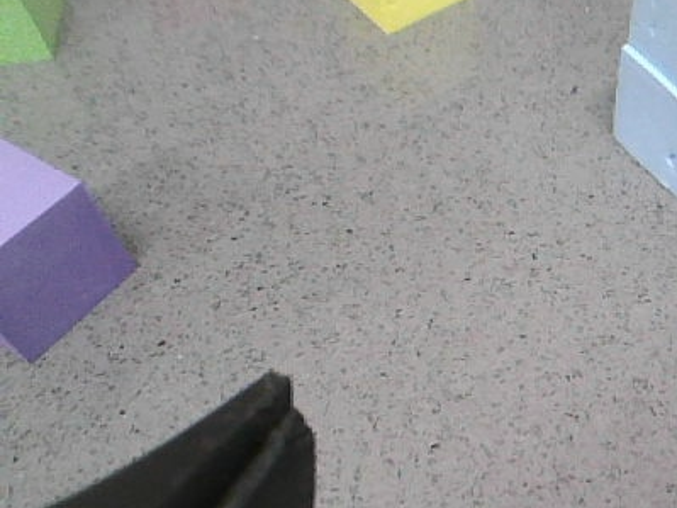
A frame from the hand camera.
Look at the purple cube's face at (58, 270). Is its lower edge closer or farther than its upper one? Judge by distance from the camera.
Farther
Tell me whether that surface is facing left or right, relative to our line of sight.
Right
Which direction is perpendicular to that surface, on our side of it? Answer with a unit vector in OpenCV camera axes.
[0.76, 0.41, -0.51]
